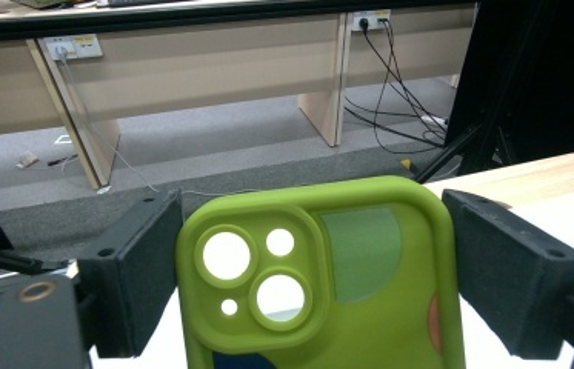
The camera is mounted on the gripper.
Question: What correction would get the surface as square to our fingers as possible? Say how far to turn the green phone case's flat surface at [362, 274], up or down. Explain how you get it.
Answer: Normal (right, down, forward): (0.03, 0.06, -1.00)
Fingers: (-0.01, -0.30, 0.95)
Result: turn it down by 14 deg

